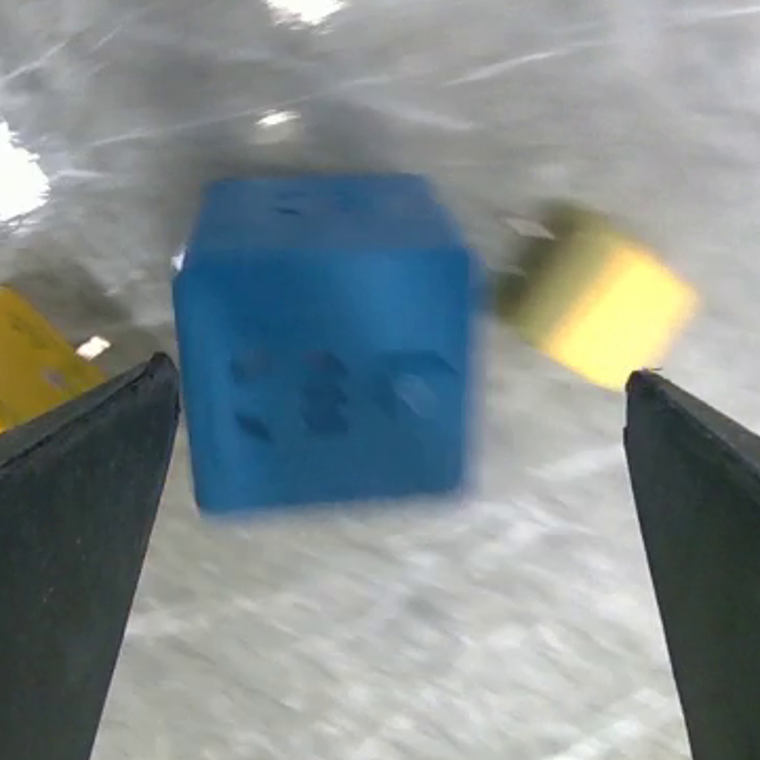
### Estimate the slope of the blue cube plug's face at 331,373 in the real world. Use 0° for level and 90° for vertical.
10 degrees

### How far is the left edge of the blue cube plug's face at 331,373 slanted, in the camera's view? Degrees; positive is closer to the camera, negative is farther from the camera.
5

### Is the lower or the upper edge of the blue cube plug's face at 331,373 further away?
Lower

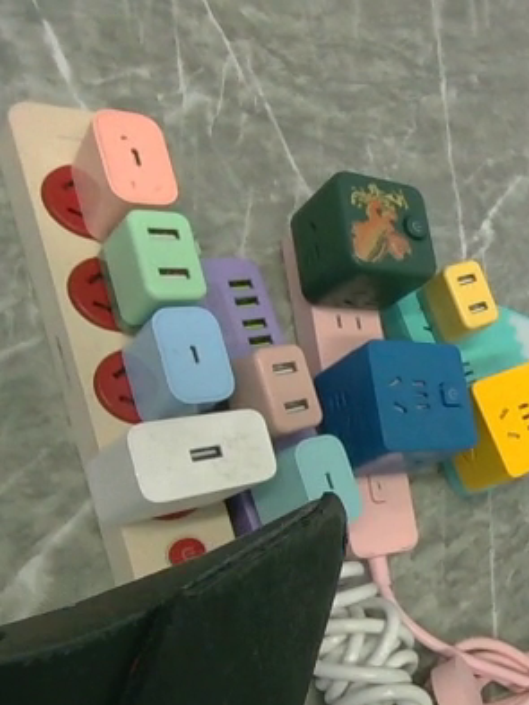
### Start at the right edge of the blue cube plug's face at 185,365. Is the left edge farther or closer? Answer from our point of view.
Closer

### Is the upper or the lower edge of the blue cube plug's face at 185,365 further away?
Upper

